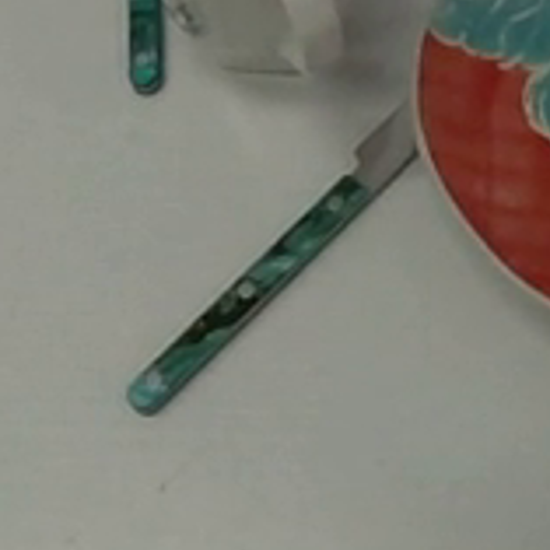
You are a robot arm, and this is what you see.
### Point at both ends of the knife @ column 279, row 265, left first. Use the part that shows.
column 134, row 408 and column 425, row 120

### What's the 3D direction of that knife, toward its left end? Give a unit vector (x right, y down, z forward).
(-0.69, 0.68, -0.23)

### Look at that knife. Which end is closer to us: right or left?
left

